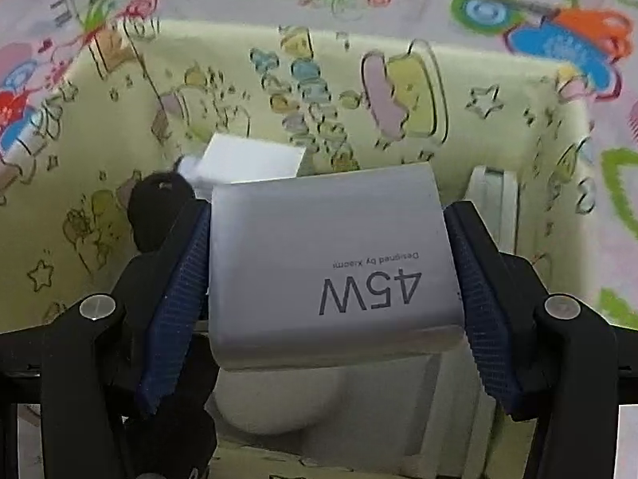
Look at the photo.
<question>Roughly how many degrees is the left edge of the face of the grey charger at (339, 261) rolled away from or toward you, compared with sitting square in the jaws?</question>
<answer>3° away</answer>
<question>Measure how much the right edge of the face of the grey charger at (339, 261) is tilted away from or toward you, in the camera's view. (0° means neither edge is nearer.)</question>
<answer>2° toward</answer>
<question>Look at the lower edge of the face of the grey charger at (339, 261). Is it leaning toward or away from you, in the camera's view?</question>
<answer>Toward</answer>
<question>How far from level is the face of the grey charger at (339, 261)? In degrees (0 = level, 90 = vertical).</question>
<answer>5°</answer>
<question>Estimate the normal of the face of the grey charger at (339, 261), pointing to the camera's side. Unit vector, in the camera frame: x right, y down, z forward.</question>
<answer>(-0.07, -0.38, -0.92)</answer>
